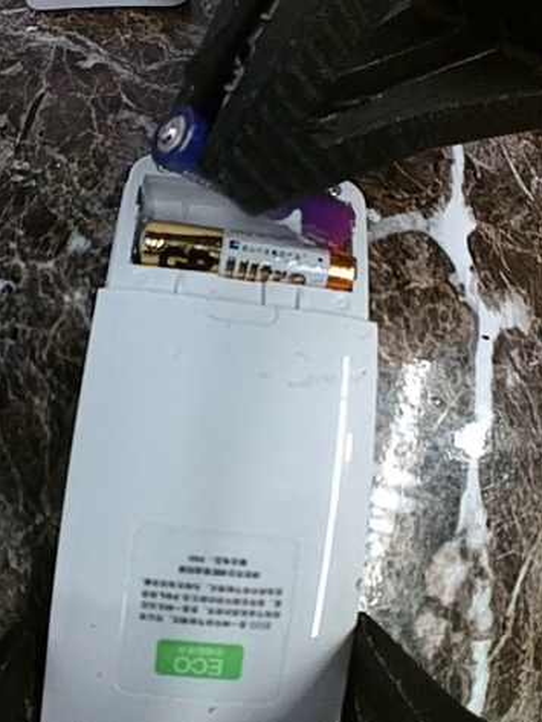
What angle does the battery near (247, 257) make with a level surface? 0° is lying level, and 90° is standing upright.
0°.

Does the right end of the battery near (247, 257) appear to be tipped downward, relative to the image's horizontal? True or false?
True.

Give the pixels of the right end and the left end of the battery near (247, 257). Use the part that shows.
(356, 278) and (137, 240)

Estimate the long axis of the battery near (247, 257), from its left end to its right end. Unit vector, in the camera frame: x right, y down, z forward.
x=0.98, y=0.16, z=0.13

